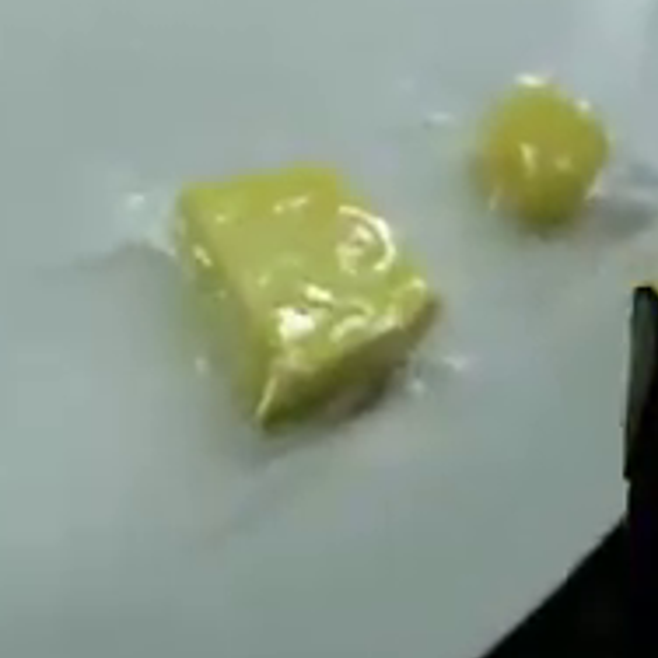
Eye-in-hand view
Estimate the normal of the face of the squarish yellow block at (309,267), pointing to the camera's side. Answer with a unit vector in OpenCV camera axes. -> (0.35, -0.51, -0.79)
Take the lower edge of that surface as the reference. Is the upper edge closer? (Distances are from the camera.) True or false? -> false
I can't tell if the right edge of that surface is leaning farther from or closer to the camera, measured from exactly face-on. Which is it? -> farther
